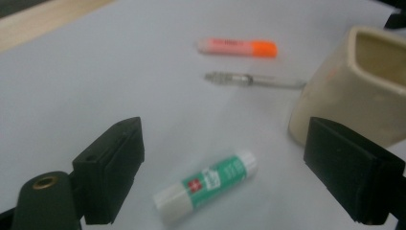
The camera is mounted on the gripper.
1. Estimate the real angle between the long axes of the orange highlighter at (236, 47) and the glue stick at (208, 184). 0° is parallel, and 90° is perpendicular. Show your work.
Ends: left (197, 45); right (277, 50)
Axis, right to left (right, down, forward): (-0.99, 0.00, -0.17)
Other ends: right (255, 158); left (158, 211)
Other axis, left to right: (0.88, -0.38, 0.30)
Result: 24 degrees.
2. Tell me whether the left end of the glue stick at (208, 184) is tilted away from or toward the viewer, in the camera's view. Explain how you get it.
Ends: left (158, 211); right (255, 158)
Axis, right to left (right, down, forward): (-0.88, 0.38, -0.30)
Result: Toward.
